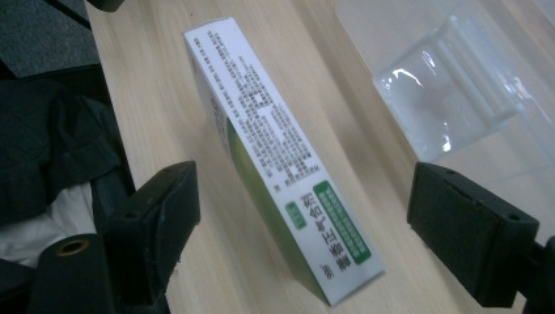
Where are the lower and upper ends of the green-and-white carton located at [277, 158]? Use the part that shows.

[353, 294] and [202, 23]

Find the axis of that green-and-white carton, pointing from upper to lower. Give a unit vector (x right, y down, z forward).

(0.47, 0.85, -0.23)

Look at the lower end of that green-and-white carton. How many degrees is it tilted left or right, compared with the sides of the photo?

Right by 29 deg.

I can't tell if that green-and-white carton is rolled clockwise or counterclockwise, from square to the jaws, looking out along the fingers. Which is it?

Counterclockwise.

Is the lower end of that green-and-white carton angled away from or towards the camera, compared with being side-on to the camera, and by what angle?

Towards the camera by 17 deg.

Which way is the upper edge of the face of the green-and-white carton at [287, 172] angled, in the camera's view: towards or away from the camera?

Away from the camera.

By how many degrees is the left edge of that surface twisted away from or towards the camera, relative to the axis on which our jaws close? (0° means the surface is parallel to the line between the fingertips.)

Towards the camera by 4 deg.

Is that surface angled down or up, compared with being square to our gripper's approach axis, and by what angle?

Up by 35 deg.

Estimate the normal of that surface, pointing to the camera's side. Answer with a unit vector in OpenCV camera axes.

(0.08, -0.30, -0.95)

